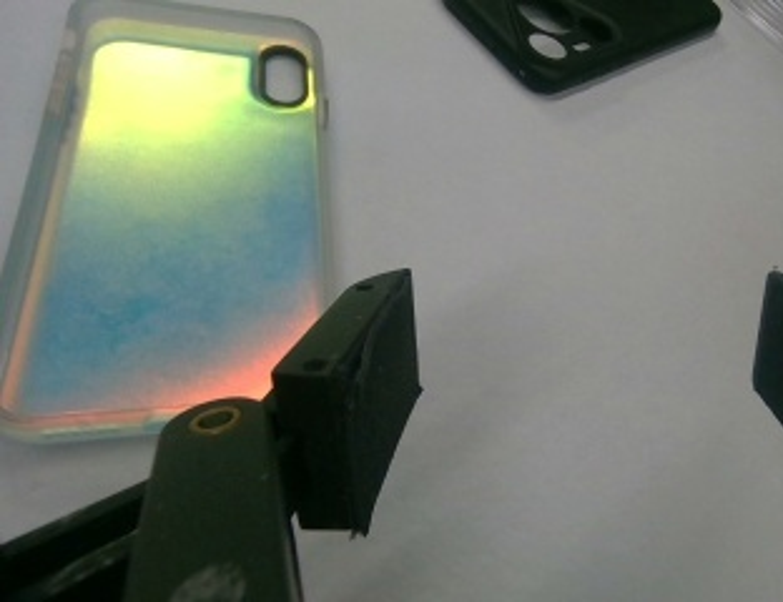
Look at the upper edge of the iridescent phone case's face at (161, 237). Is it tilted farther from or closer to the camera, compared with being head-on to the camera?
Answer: farther from the camera
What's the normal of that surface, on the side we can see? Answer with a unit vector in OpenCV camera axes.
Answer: x=0.12, y=-0.48, z=-0.87
